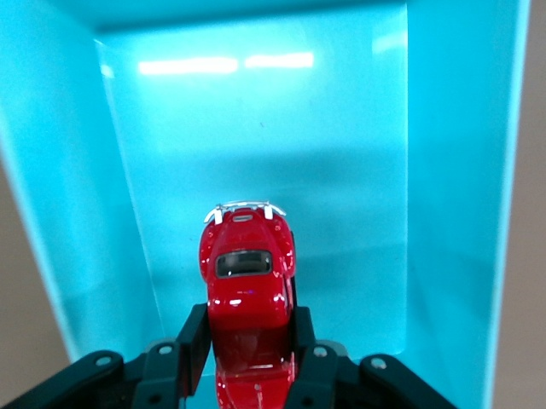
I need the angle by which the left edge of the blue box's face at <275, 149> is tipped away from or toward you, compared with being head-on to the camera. 2° toward.
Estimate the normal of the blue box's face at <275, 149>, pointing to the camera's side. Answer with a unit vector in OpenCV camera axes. [0.02, 0.26, -0.97]
